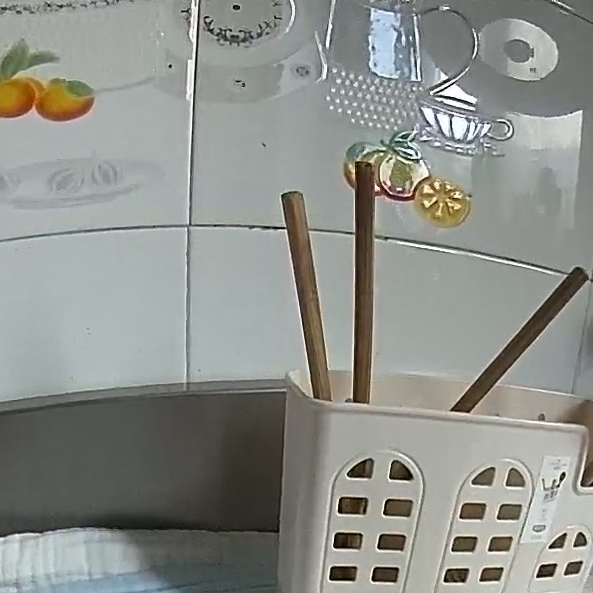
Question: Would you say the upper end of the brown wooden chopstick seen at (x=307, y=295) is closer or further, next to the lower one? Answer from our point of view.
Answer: closer

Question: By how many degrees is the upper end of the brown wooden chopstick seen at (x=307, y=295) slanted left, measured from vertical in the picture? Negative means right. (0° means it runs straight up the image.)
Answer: 9

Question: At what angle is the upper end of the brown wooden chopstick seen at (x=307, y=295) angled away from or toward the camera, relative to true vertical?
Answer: 20° toward the camera

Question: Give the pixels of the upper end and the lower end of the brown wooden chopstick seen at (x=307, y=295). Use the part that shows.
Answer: (x=291, y=191) and (x=322, y=401)

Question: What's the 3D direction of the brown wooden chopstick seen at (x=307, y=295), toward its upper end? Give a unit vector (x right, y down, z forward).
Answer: x=-0.13, y=-0.90, z=-0.42

